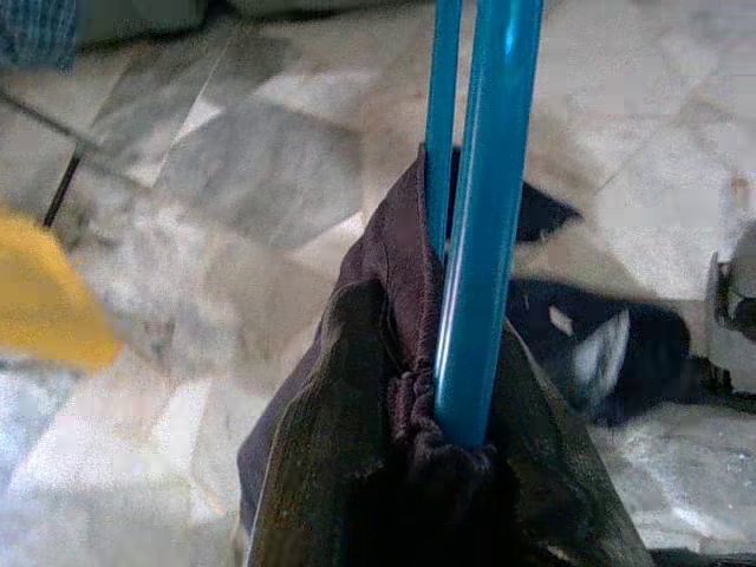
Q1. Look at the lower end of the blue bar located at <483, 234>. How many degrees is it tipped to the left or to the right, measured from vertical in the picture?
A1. To the left by 7 degrees.

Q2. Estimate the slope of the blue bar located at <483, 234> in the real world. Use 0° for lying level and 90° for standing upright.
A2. 20 degrees.

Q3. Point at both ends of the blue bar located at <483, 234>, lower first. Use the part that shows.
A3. <455, 445> and <512, 0>

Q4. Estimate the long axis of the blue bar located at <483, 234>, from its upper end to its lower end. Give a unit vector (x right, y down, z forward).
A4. (-0.13, 0.99, 0.01)

